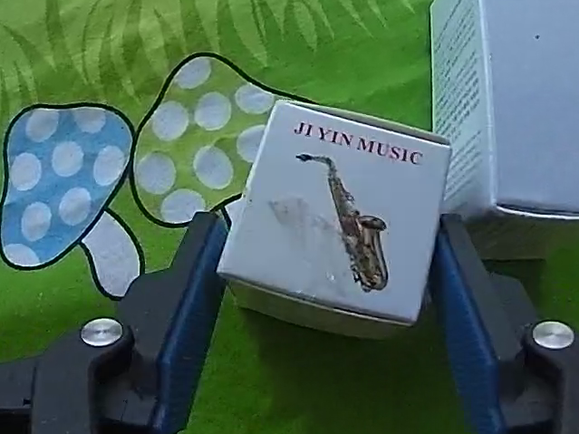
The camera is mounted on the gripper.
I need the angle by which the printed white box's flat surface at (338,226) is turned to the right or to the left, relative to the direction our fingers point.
5 deg to the right
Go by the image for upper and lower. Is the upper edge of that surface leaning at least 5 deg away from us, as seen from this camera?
Yes
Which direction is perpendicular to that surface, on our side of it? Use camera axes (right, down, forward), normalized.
[0.02, -0.27, -0.96]
